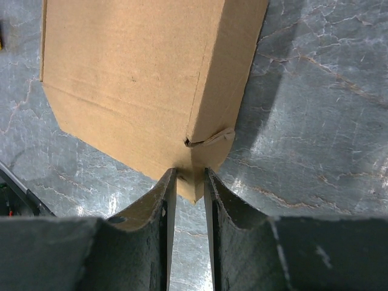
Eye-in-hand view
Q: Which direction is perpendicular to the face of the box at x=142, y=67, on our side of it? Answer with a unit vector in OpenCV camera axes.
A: [-0.57, 0.10, -0.81]
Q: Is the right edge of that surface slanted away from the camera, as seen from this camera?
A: no
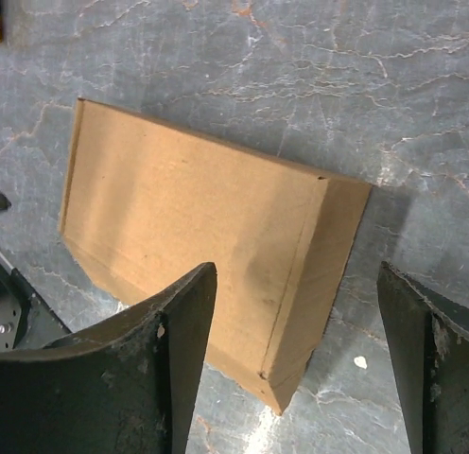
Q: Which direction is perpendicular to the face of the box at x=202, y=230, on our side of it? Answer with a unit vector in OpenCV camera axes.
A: [-0.64, 0.03, -0.77]
